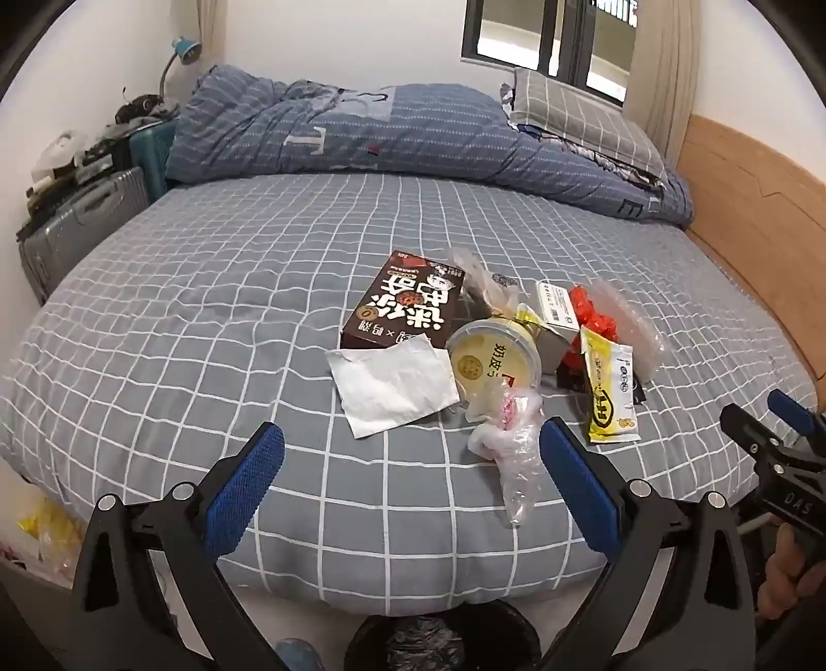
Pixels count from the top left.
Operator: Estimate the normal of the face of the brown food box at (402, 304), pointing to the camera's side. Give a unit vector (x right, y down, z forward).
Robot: x=0.15, y=-0.68, z=-0.72
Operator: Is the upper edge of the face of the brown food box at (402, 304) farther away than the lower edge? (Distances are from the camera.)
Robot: yes
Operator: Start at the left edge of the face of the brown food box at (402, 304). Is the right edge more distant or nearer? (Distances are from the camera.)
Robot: more distant
